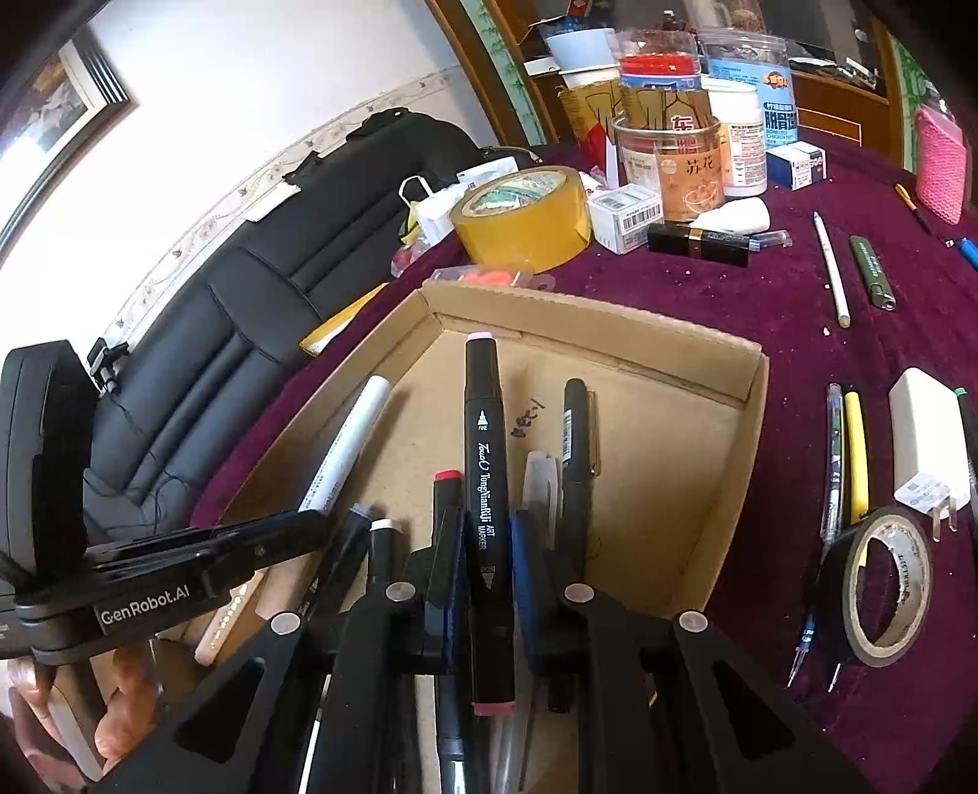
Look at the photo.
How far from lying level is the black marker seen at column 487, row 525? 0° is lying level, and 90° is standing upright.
7°
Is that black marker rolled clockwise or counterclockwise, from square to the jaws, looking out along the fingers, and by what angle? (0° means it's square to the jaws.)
3° counterclockwise
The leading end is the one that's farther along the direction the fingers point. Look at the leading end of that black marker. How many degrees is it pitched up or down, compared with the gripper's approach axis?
47° up
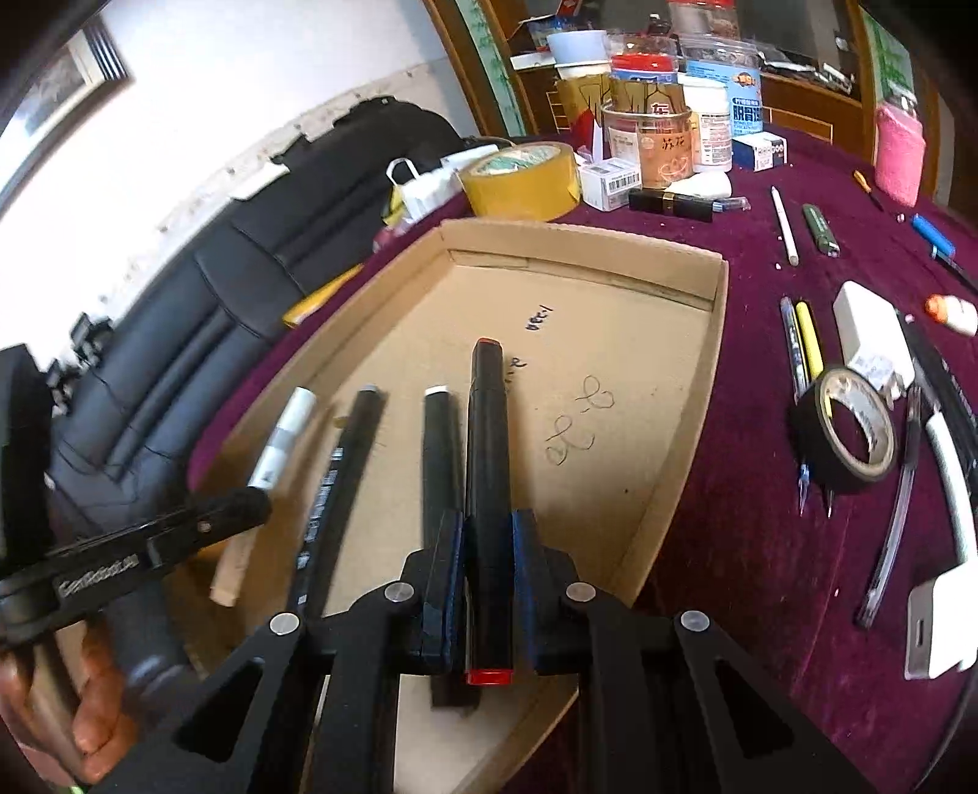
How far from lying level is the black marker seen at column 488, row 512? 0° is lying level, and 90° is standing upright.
9°
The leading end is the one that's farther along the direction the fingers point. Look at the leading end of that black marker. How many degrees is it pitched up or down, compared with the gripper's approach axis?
32° up
